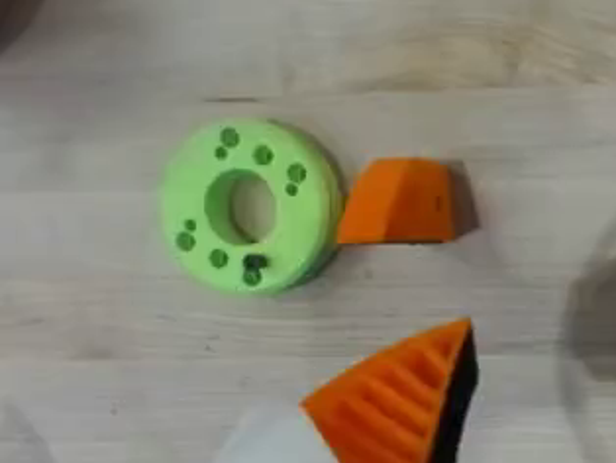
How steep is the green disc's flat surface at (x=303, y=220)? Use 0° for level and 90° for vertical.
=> 0 deg
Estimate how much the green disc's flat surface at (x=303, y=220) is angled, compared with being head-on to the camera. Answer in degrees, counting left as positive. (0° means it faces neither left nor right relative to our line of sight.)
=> 29
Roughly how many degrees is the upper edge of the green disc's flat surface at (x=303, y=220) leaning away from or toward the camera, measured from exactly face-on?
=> 1 deg away
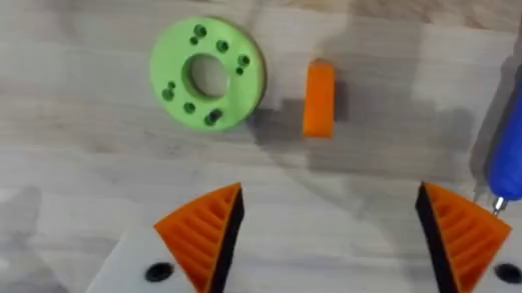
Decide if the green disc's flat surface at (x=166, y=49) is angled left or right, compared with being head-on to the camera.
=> Left
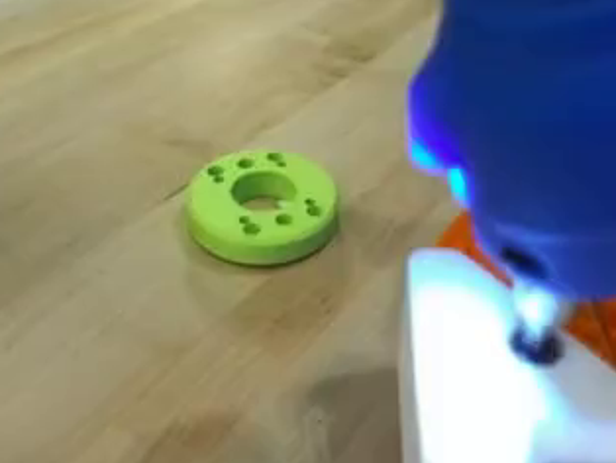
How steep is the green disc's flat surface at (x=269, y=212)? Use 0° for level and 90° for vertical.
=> 1 deg
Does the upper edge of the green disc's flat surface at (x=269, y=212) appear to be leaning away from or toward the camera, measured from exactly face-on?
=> Away
